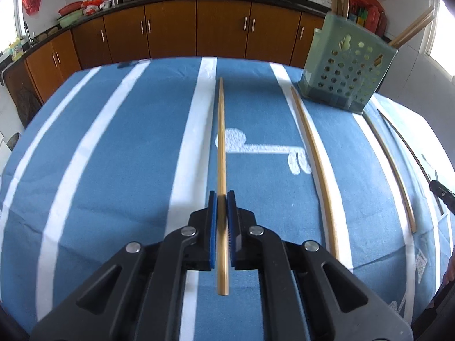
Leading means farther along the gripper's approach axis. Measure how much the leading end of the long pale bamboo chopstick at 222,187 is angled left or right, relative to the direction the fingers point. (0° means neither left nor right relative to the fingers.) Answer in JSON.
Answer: {"direction": "left", "degrees": 1}
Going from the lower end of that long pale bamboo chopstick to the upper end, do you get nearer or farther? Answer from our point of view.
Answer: Farther.
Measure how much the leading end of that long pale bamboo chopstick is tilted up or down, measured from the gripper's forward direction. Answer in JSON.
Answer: {"direction": "up", "degrees": 33}
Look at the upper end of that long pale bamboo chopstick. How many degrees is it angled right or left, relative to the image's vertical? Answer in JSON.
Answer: {"direction": "left", "degrees": 1}
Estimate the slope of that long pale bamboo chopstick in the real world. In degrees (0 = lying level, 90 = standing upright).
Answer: 3°.
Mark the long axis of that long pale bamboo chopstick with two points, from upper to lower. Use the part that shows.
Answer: 220,77 and 223,295
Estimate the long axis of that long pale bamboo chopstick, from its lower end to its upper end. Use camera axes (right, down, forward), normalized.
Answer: x=-0.03, y=-0.81, z=0.59
